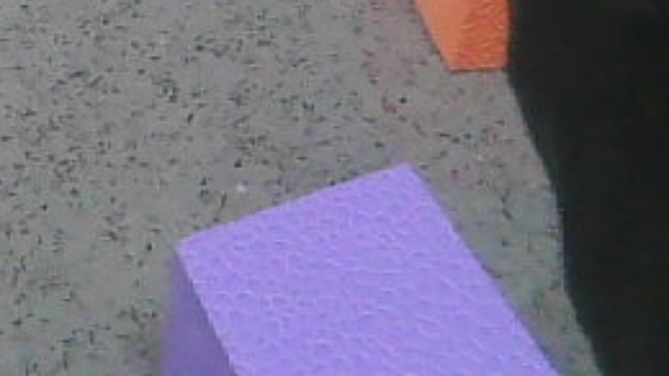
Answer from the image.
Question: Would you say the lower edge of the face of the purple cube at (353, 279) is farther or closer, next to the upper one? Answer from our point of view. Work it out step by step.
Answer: Normal (right, down, forward): x=0.14, y=-0.60, z=-0.79
Result: closer

